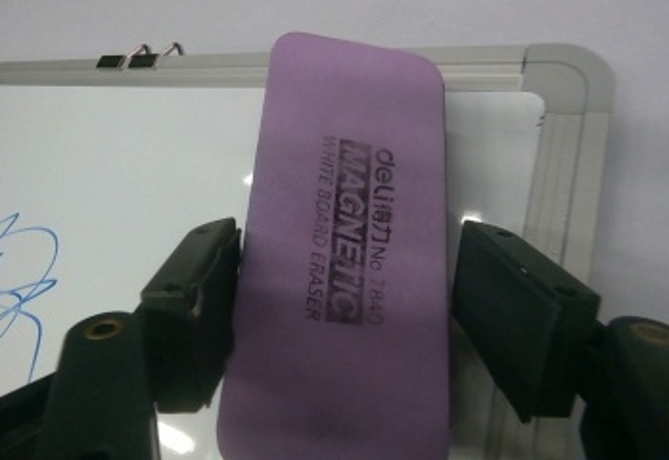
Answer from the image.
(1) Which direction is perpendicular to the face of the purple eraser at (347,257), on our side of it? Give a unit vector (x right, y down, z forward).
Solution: x=0.07, y=-0.28, z=-0.96
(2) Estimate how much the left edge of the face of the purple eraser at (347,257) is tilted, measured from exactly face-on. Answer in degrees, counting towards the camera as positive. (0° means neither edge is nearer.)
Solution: 6
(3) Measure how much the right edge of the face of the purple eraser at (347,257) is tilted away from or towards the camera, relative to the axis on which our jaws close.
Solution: 0 degrees
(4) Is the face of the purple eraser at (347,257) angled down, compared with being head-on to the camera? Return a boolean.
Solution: false
